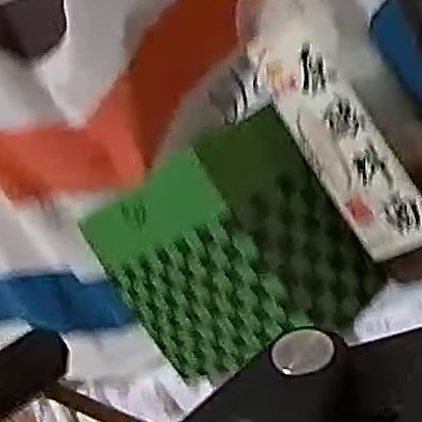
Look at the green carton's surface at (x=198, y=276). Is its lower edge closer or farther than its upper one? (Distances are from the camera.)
Farther
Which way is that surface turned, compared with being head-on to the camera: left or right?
Left
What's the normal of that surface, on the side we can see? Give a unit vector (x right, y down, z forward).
[-0.64, 0.47, -0.61]
